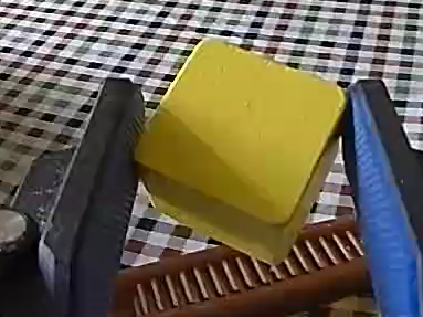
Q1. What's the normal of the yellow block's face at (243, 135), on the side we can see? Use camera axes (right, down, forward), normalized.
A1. x=-0.02, y=-0.37, z=-0.93

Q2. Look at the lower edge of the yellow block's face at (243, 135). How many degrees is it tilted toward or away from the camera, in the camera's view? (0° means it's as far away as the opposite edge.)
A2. 23° toward the camera

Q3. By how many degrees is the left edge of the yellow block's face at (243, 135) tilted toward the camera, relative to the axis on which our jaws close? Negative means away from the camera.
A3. 1

